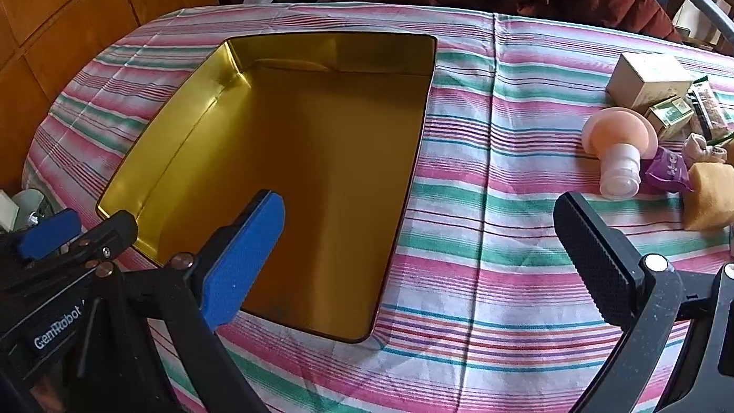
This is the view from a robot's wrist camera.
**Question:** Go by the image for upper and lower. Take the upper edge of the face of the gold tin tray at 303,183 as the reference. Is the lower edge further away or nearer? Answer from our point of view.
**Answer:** nearer

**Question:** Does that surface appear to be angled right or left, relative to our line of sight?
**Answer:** left

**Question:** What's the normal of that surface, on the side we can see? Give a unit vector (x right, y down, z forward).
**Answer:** x=-0.18, y=-0.47, z=-0.86

